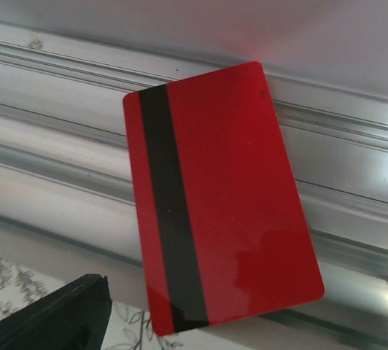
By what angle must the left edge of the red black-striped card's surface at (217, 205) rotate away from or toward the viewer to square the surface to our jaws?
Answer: Turn it toward the viewer by 2 degrees.
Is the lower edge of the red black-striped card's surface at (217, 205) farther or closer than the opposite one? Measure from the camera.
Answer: Closer.
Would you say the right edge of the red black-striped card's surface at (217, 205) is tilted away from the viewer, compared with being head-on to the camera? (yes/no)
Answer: No.
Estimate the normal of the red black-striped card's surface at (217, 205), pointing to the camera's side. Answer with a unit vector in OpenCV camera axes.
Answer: [-0.24, -0.32, -0.92]
